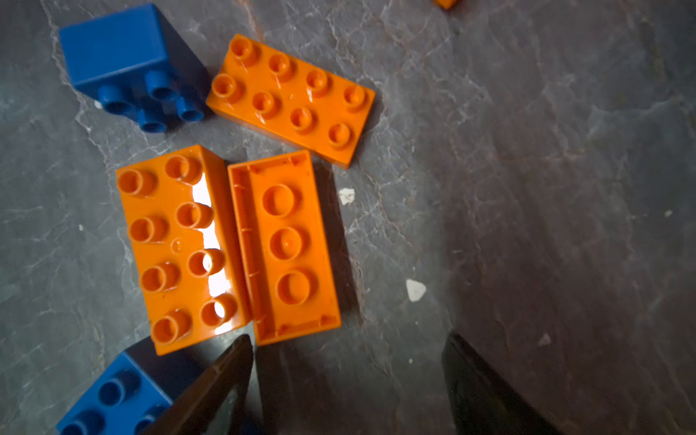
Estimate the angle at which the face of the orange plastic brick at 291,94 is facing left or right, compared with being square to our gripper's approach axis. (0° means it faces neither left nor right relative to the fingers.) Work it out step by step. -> Normal (right, down, forward): x=0.04, y=-0.04, z=-1.00
Fingers: x=-0.03, y=-0.47, z=0.88
Result: 1° right
